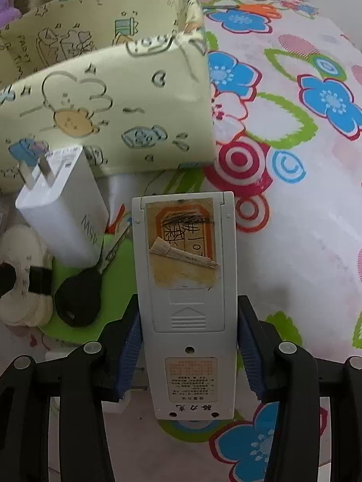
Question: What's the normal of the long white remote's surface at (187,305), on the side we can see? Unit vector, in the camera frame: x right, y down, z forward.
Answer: (-0.12, 0.07, -0.99)

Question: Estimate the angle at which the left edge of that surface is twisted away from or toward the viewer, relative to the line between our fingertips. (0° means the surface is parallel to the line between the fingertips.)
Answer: 5 degrees away

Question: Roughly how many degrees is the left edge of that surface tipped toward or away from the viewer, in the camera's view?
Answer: 6 degrees away

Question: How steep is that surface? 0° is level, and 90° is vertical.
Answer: 15 degrees

